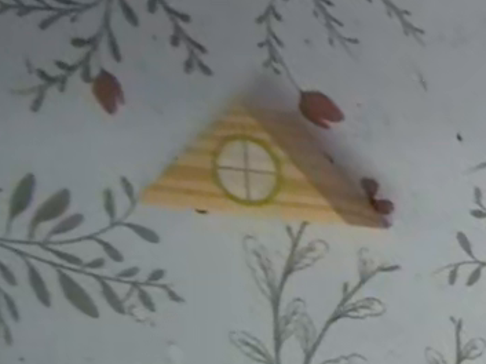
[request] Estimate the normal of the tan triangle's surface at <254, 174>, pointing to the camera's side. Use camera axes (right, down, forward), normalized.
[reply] x=-0.69, y=-0.03, z=-0.72
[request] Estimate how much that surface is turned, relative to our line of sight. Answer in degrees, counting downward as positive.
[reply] -3
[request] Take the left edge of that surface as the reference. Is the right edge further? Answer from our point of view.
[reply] No
